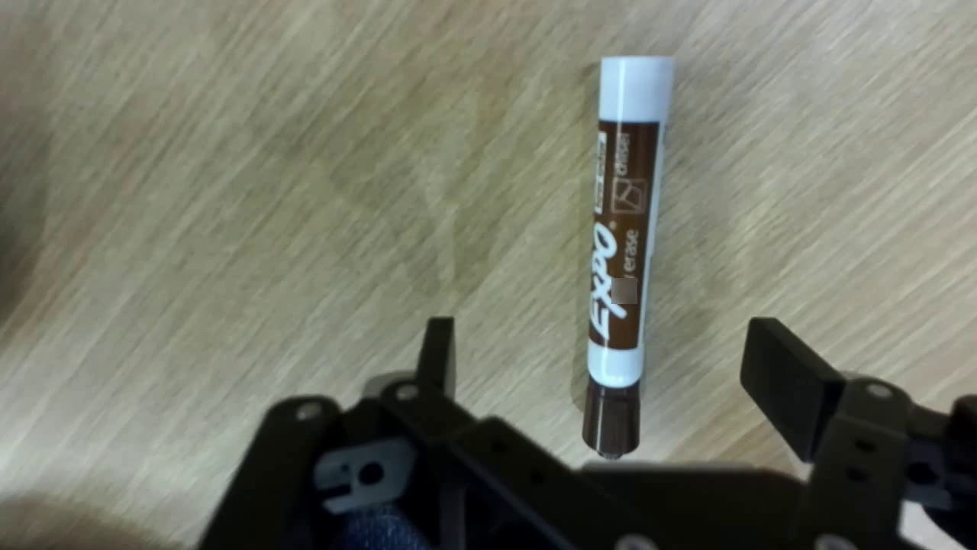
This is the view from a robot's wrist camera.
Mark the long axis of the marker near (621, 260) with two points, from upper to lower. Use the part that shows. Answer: (635, 56) and (607, 458)
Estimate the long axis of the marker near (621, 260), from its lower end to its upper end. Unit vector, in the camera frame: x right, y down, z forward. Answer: [-0.02, -0.94, -0.35]
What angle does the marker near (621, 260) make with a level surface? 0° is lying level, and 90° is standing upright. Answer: 0 degrees
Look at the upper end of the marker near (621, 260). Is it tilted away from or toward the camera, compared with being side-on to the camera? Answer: toward
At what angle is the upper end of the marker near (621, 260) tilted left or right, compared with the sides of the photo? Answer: right by 4 degrees
